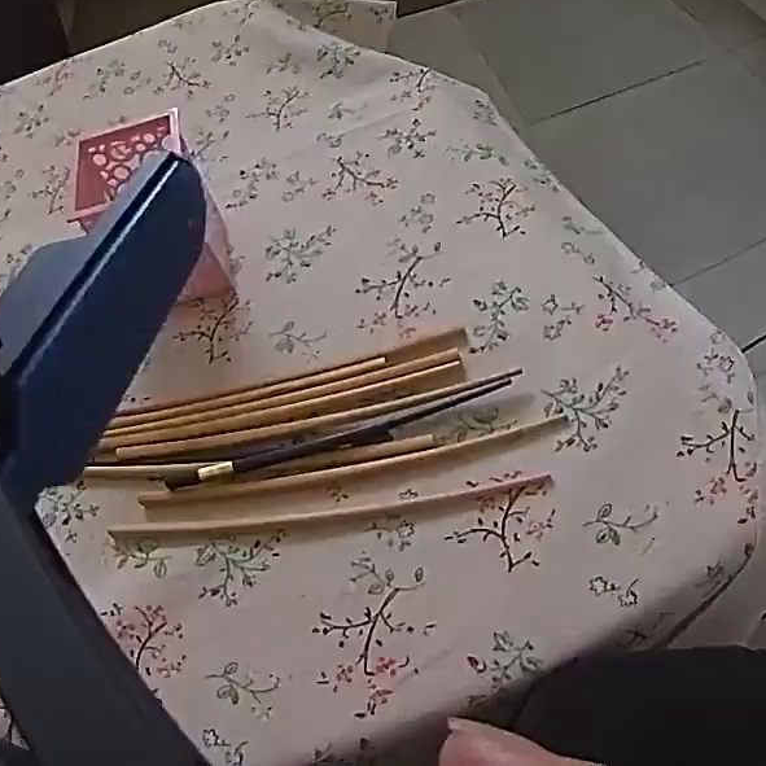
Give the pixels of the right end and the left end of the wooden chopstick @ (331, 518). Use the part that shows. (551, 476) and (108, 531)
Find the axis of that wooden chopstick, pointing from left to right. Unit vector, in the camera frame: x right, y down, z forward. [0.97, -0.20, -0.11]
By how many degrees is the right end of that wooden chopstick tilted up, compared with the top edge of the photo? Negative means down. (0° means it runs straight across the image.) 7
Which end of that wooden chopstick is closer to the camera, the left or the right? the right end
